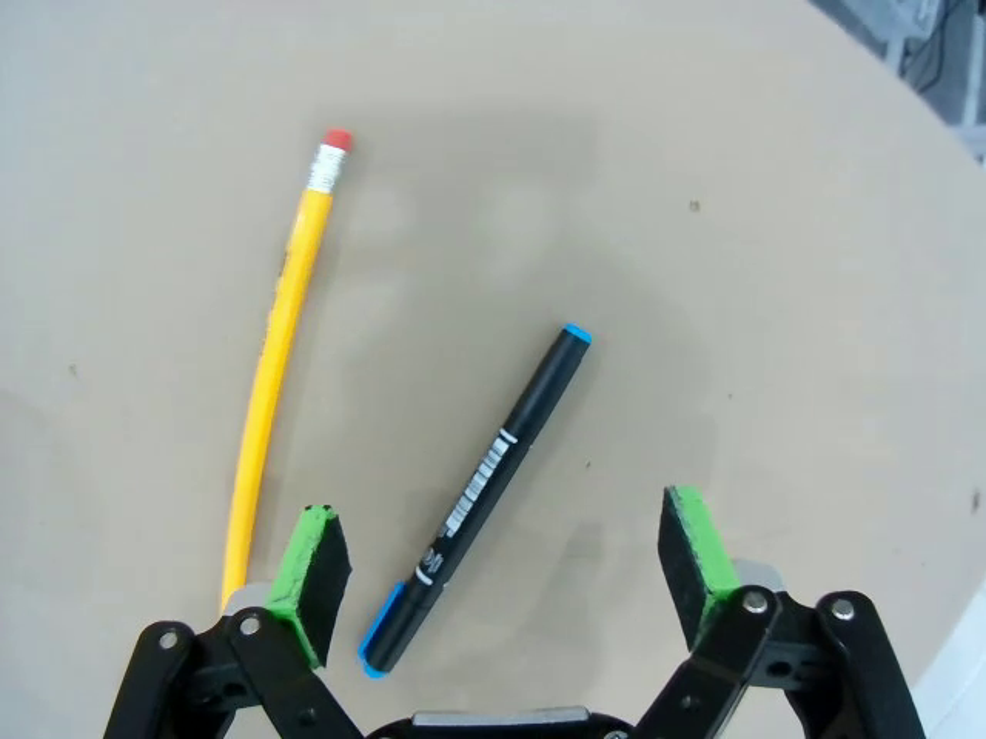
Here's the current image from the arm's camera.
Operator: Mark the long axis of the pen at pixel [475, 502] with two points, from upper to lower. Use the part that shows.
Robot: [581, 328] and [365, 672]
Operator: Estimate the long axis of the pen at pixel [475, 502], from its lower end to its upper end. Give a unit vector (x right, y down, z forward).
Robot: (0.51, -0.85, -0.12)
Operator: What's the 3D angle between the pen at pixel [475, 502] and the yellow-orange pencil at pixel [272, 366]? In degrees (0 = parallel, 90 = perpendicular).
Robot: 12°.
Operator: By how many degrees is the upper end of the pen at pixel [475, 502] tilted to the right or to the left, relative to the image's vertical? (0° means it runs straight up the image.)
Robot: Right by 32°.
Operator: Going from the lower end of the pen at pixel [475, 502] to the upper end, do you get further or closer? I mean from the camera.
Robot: Closer.
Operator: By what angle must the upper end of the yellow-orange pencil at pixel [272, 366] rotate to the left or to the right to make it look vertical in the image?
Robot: Turn it left by 13°.
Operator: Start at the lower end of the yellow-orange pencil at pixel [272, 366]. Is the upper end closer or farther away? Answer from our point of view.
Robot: Closer.
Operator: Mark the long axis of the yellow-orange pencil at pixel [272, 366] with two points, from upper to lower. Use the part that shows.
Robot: [342, 130] and [229, 608]
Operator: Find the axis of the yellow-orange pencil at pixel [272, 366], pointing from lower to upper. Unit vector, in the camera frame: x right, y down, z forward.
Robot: (0.32, -0.93, -0.18)
